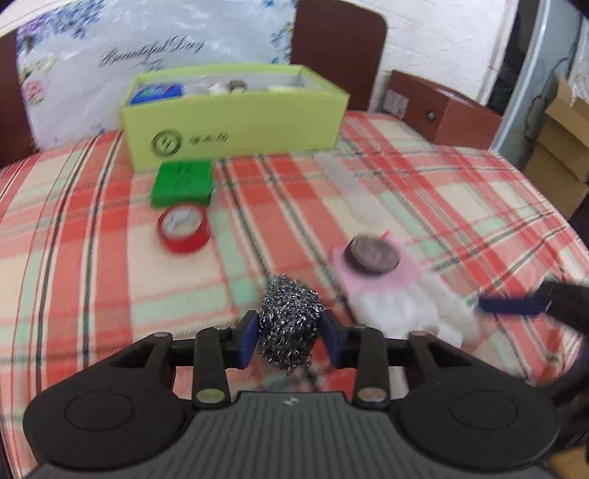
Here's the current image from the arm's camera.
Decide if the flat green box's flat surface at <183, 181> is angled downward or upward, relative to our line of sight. Up.
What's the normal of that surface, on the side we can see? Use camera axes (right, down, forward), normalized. (0.13, -0.62, -0.78)
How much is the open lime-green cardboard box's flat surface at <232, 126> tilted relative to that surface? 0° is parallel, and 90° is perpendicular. 88°.
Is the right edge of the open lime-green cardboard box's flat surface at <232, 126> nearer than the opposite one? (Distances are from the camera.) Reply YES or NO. NO
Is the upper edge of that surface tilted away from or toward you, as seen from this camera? Toward.
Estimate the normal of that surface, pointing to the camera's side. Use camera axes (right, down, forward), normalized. (0.36, 0.74, -0.56)
